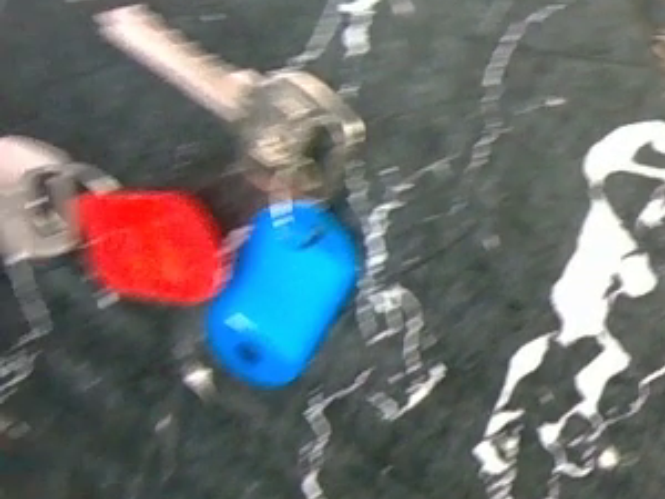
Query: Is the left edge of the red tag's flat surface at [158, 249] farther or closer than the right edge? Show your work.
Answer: Normal (right, down, forward): [-0.80, 0.27, -0.54]
Result: farther
